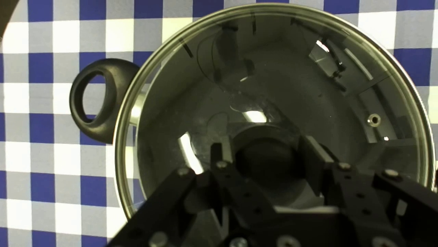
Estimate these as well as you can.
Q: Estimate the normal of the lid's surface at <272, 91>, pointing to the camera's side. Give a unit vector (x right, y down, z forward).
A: (-0.14, 0.02, -0.99)
